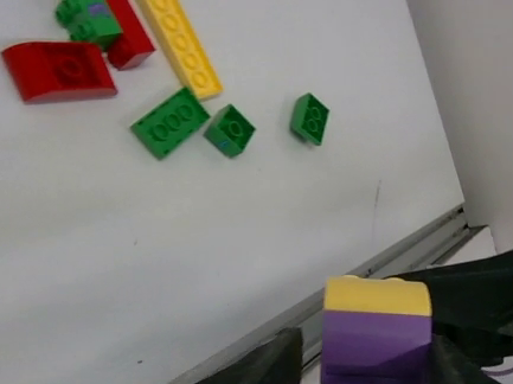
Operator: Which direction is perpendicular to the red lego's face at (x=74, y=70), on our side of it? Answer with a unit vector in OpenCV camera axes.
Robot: x=0.61, y=-0.24, z=-0.75
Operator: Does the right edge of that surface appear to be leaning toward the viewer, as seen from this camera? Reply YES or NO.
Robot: NO
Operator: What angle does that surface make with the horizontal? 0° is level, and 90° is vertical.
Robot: 1°.
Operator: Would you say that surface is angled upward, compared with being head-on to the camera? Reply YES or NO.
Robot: YES
